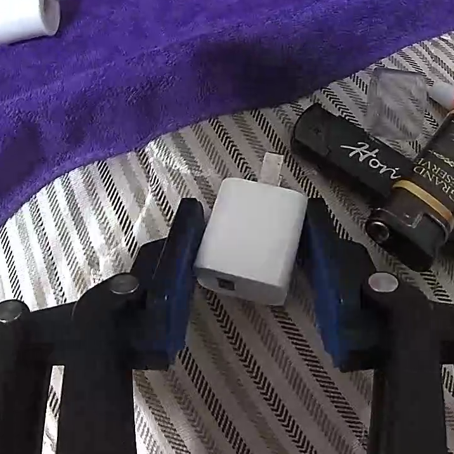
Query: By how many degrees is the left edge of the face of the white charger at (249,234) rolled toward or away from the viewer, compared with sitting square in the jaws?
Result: 0 degrees
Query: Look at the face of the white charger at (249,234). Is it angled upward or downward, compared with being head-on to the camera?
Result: upward
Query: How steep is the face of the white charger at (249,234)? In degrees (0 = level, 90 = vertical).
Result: 3 degrees
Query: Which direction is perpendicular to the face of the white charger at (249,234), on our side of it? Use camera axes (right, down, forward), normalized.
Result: [-0.04, -0.29, -0.95]
